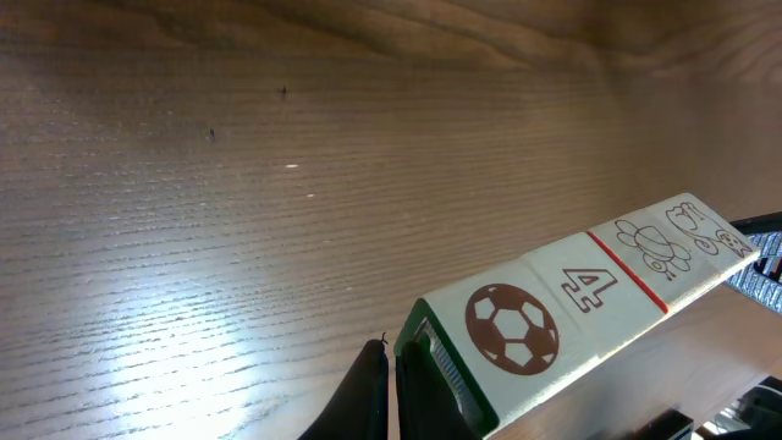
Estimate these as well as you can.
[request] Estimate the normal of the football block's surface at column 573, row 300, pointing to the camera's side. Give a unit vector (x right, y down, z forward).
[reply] x=0.21, y=-0.66, z=-0.72
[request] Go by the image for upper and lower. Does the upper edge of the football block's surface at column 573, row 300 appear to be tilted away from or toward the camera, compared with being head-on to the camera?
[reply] away
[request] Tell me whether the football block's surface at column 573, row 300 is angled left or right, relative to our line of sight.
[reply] right
